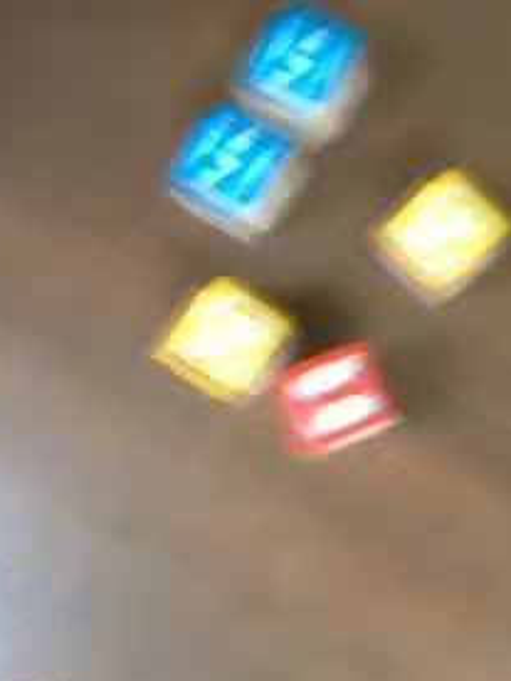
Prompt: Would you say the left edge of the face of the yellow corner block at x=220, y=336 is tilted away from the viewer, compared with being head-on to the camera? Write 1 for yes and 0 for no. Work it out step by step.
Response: Normal (right, down, forward): [-0.25, -0.18, -0.95]
Result: 1

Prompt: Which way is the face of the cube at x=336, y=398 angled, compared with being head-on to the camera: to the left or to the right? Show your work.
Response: Normal (right, down, forward): [-0.25, -0.19, -0.95]
Result: Left.

